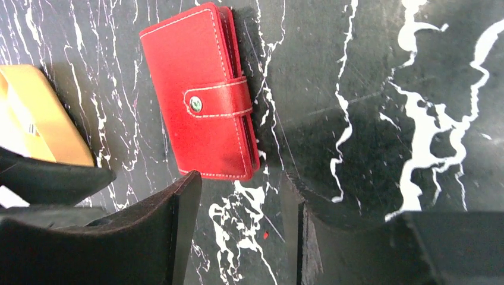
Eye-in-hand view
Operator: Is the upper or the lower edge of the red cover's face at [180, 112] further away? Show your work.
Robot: Normal (right, down, forward): [-0.52, 0.33, -0.79]
Result: the lower edge
